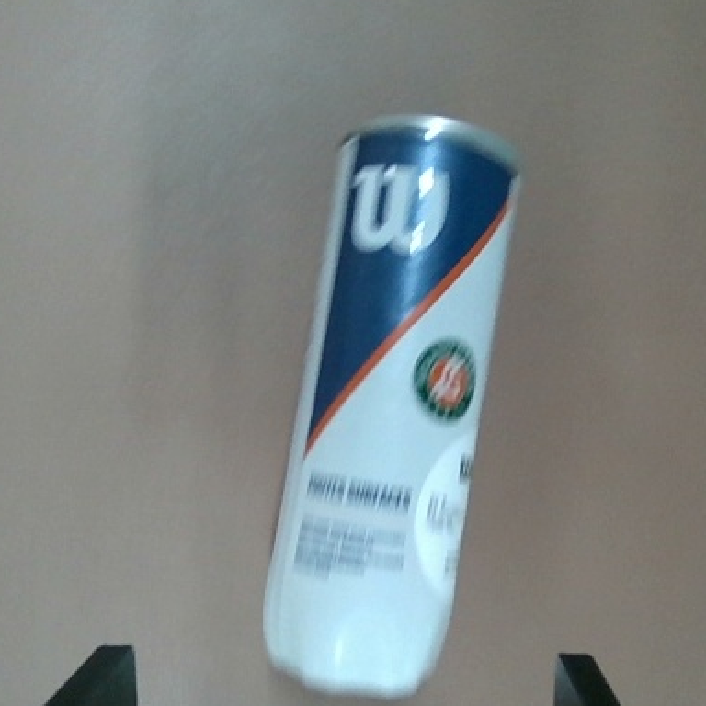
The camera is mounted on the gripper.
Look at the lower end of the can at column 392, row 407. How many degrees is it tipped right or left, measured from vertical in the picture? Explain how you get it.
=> Ends: lower column 348, row 694; upper column 437, row 116
Result: left by 9°
